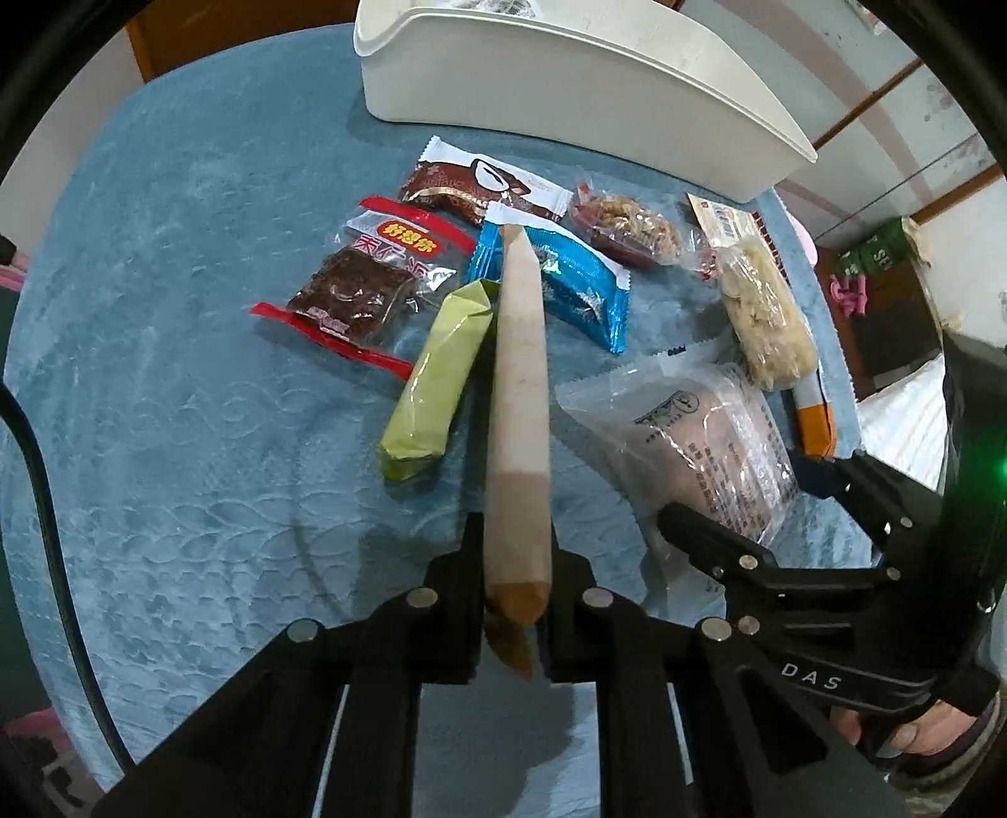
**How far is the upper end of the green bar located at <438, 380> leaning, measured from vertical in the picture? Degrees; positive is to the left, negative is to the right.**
-23

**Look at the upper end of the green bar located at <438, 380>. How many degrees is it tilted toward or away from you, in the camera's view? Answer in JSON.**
{"direction": "away", "degrees": 16}

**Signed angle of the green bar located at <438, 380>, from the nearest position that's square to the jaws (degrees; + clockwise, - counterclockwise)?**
22

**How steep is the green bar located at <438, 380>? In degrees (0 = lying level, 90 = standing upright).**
1°

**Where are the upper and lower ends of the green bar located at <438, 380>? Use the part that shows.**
<484, 277> and <397, 484>

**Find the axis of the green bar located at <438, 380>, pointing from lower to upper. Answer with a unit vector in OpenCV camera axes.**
x=0.33, y=-0.91, z=0.25

